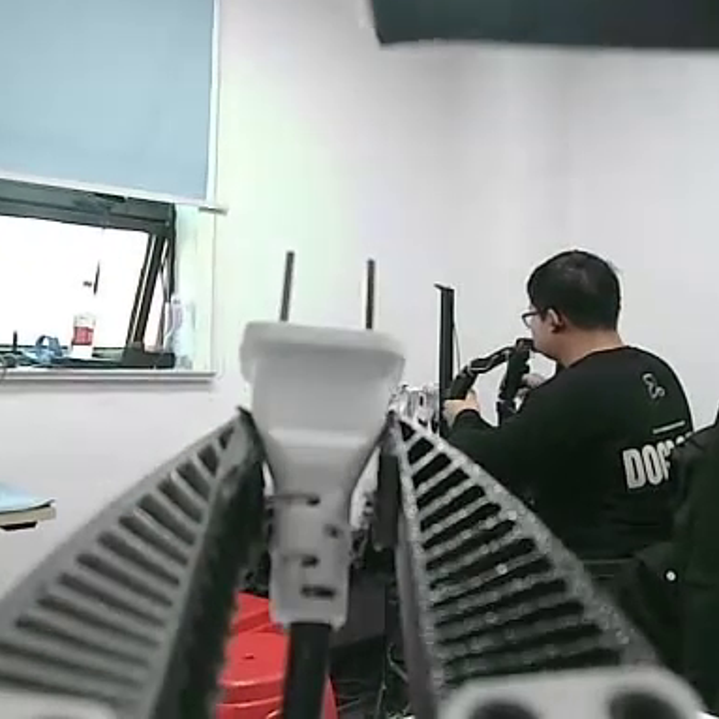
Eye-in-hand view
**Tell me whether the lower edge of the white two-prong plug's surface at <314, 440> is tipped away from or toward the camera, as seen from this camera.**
away

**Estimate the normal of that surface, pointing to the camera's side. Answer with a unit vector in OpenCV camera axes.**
x=0.02, y=0.09, z=-1.00

